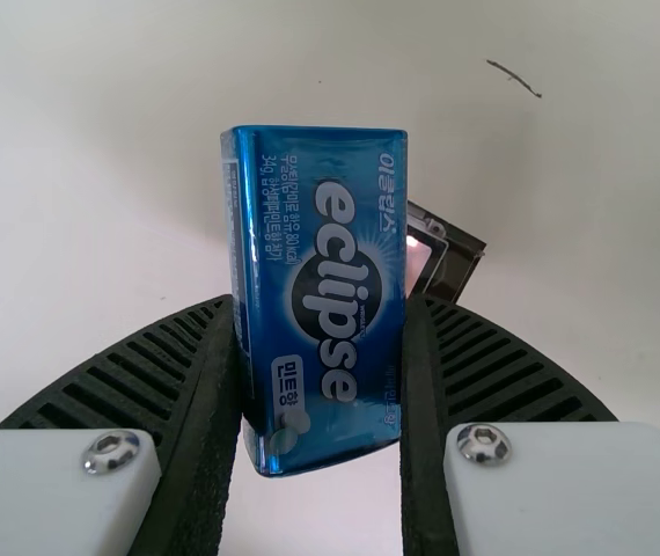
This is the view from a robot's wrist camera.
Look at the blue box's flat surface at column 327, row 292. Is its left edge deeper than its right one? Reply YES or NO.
NO

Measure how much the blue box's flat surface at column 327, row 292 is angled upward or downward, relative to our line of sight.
11° down.

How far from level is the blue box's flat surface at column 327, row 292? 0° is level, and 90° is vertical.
25°.

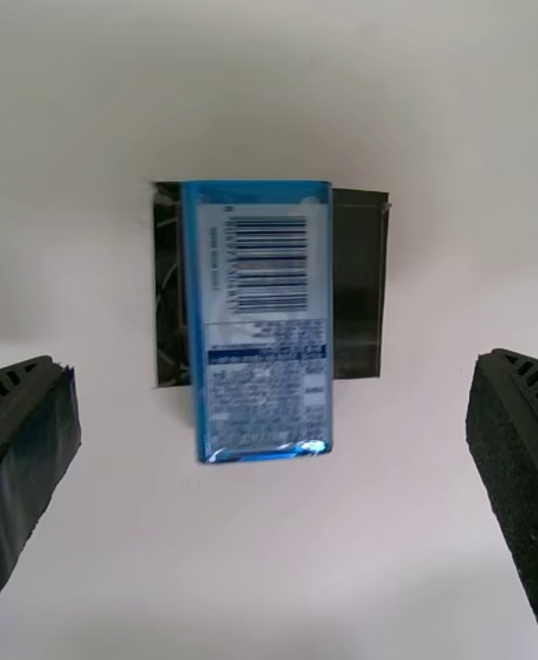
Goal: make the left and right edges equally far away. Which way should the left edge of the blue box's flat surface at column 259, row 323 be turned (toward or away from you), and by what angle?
Turn it 5° away from me.

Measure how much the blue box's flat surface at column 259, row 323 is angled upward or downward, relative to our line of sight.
11° down.

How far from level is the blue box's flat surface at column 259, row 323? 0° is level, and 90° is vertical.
2°.

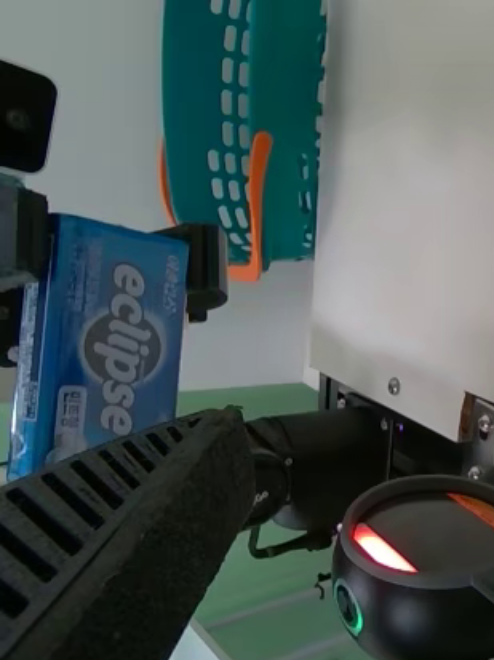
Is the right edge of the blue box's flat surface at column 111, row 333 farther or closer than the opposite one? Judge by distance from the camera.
Farther.

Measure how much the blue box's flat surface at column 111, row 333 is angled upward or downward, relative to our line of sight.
2° up.

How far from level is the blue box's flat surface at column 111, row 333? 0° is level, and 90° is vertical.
79°.

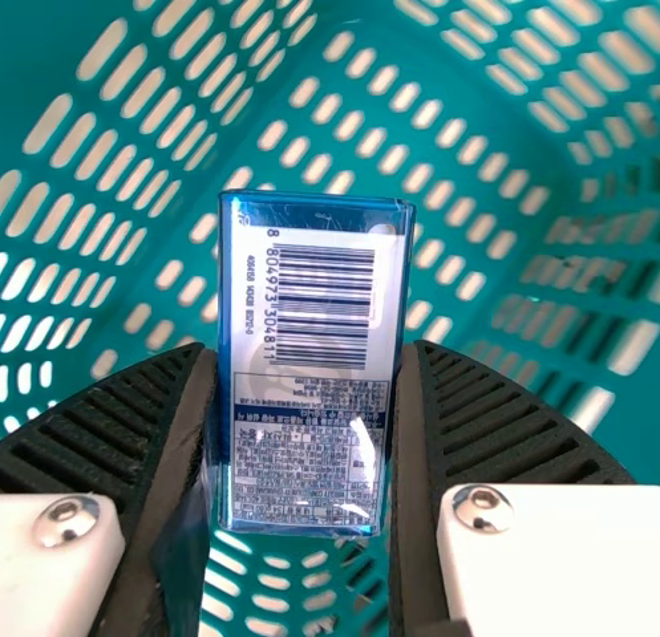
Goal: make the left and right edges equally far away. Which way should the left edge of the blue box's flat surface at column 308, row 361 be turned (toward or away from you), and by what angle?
Turn it 3° toward me.

